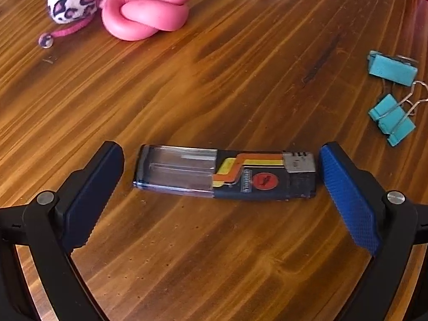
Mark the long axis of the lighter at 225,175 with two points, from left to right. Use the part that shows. 135,164 and 315,176
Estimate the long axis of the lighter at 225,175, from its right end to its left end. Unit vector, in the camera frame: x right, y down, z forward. [-0.99, -0.08, 0.10]
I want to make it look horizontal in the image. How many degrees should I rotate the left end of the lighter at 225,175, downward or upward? Turn it down by 4 degrees
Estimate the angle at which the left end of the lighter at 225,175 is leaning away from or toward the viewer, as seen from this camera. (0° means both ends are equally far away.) Away by 3 degrees
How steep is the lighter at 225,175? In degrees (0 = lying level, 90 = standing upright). 0 degrees
